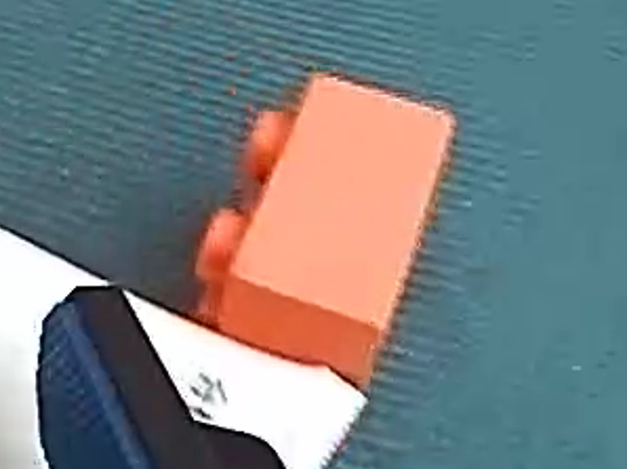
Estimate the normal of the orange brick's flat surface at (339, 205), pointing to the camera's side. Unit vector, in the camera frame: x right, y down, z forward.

(0.14, -0.53, -0.84)

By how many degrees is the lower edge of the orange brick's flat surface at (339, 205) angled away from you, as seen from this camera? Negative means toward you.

-34

